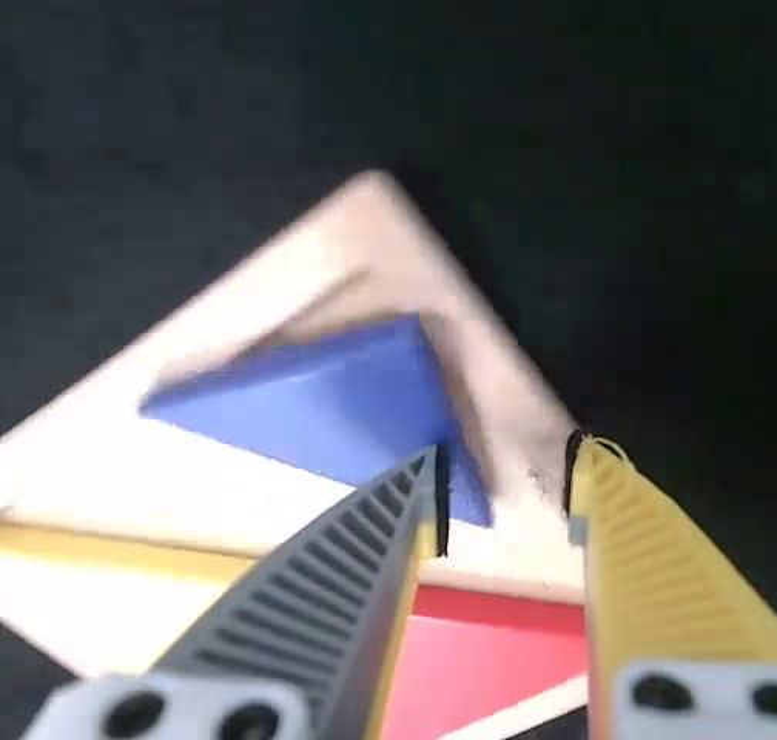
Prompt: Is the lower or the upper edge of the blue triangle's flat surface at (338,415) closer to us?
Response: Upper

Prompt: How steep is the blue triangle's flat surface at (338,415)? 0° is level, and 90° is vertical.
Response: 9°

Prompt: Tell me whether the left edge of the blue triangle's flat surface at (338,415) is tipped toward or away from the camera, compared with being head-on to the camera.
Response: Away

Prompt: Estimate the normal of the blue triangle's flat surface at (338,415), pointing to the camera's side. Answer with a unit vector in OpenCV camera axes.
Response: [-0.08, 0.60, -0.79]

